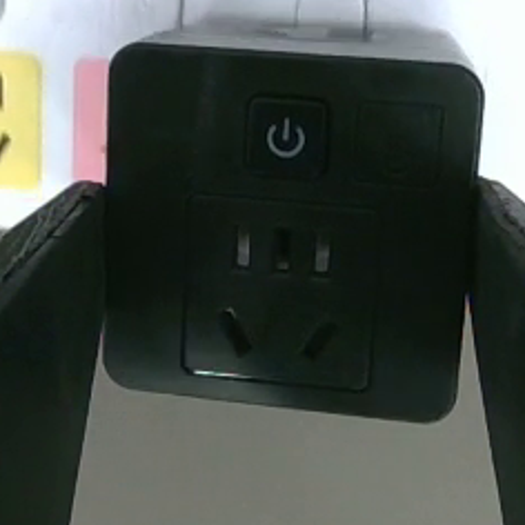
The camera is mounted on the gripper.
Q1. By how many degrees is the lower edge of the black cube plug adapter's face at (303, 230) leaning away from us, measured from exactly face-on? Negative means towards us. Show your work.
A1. Normal (right, down, forward): x=-0.09, y=0.28, z=-0.96
Result: 14

